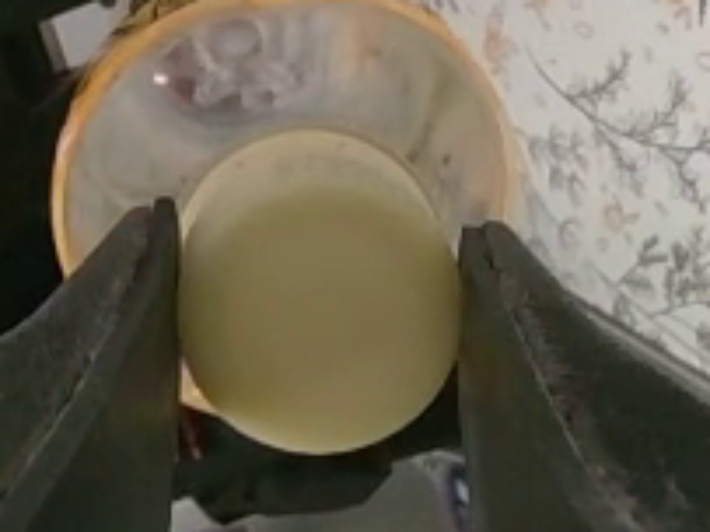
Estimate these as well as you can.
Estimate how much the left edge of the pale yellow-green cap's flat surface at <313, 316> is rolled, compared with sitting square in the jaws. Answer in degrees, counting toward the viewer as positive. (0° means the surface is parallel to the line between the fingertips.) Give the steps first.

Normal (right, down, forward): x=0.02, y=0.45, z=-0.89
Line between the fingertips: x=1.00, y=0.00, z=0.01
Result: 1

